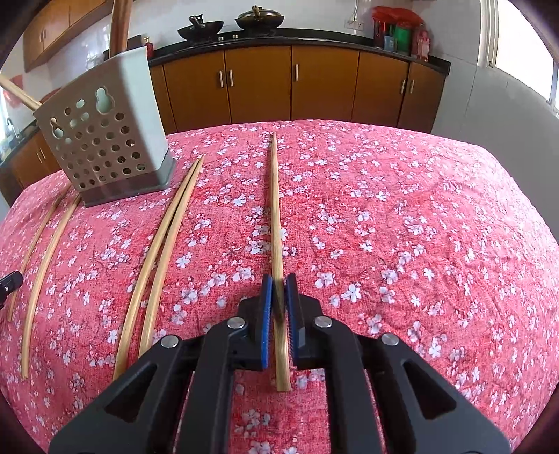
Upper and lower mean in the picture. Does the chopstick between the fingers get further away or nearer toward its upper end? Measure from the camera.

Further away.

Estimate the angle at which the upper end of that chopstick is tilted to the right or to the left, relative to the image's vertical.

2 degrees to the left.

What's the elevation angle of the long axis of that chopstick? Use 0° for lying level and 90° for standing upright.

1 degree.

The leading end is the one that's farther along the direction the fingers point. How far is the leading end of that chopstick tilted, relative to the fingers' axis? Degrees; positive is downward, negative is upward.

-35

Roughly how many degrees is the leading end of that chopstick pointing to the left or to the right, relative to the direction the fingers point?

3 degrees to the left.

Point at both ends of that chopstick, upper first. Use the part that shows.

(273, 132) and (282, 391)

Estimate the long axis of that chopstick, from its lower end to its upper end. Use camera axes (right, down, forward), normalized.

[-0.04, -0.77, 0.64]

